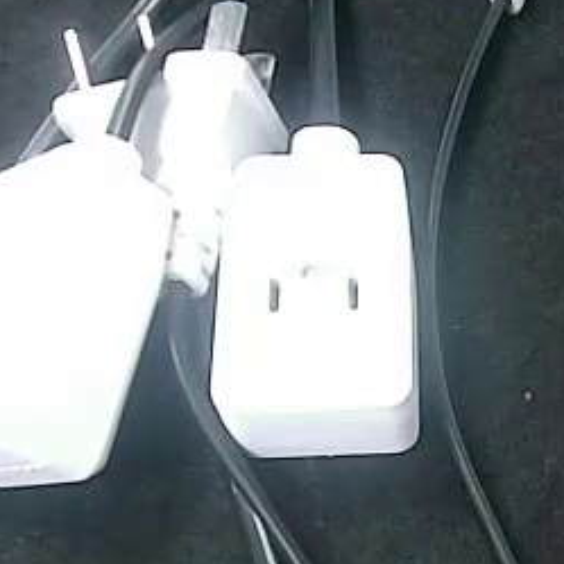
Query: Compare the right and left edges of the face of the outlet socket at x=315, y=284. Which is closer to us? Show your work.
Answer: Normal (right, down, forward): (-0.19, -0.55, -0.82)
Result: Right.
